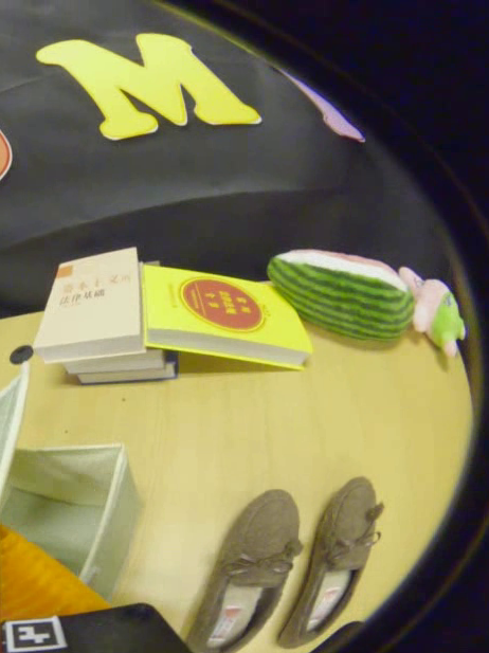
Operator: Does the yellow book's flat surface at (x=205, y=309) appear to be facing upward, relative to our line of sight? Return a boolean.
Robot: True
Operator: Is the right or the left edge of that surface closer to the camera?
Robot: The left edge.
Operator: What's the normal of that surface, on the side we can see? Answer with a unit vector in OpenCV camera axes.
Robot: x=0.32, y=-0.74, z=-0.58
